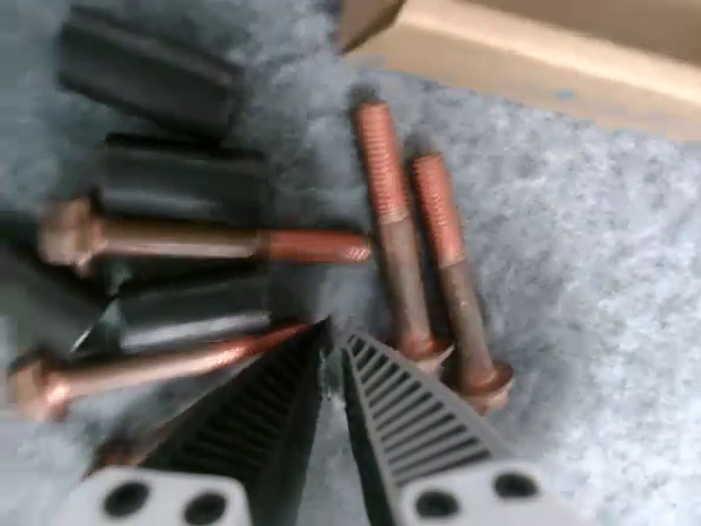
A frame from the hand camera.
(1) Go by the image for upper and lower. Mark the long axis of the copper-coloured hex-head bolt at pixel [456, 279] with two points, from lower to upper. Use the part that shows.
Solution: [489, 411] and [425, 154]
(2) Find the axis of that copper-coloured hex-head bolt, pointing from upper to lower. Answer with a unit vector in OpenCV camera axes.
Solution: [0.28, 0.93, 0.24]
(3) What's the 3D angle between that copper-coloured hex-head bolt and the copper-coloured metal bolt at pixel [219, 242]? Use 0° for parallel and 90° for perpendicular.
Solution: 68 degrees.
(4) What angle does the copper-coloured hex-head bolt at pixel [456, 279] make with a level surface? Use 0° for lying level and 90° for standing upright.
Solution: 5 degrees.
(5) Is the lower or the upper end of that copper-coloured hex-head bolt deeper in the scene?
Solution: Lower.
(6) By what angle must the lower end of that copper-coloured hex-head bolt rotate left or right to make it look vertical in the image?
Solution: Turn it 14 degrees left.
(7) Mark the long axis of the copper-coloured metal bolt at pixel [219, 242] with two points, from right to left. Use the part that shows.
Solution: [370, 249] and [40, 234]
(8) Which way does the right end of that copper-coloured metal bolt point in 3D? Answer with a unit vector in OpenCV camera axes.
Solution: [0.93, 0.03, 0.35]
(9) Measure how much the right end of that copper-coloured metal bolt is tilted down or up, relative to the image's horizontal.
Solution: 3 degrees down.
